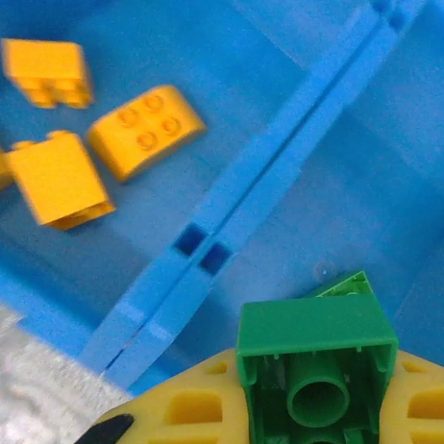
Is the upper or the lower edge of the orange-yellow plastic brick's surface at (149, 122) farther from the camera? upper
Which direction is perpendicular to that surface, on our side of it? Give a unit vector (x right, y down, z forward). [0.16, -0.09, -0.98]
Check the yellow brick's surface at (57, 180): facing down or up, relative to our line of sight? up
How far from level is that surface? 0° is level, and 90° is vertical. 1 deg
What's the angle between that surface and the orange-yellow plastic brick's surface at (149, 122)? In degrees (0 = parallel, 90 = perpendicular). 4 deg
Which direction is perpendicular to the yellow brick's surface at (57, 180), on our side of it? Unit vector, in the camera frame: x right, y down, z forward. [0.12, -0.14, -0.98]
